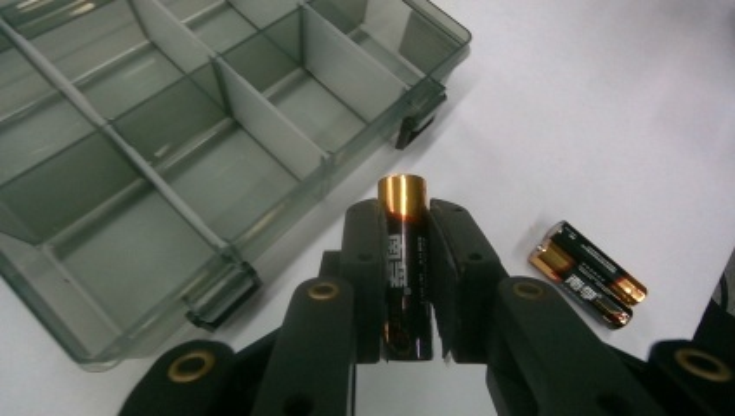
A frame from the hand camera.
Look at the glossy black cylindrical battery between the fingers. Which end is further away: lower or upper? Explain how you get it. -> Ends: lower <408, 360>; upper <405, 175>
Axis, upper to lower (right, down, forward): (-0.02, 0.95, -0.32)
Result: upper
